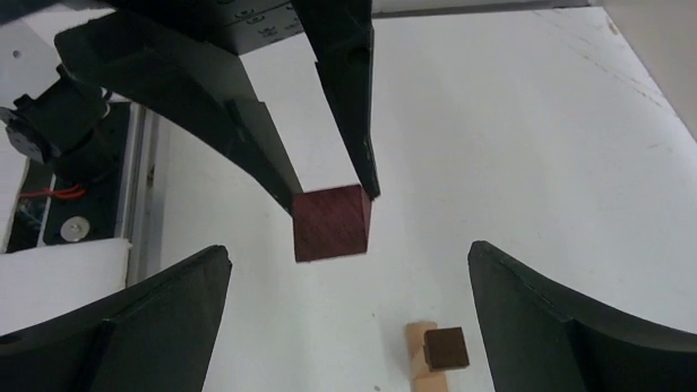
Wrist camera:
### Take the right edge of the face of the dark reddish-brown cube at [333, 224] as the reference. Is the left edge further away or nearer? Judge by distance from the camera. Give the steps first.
Normal (right, down, forward): x=-0.18, y=-0.24, z=-0.95
Result: Further away.

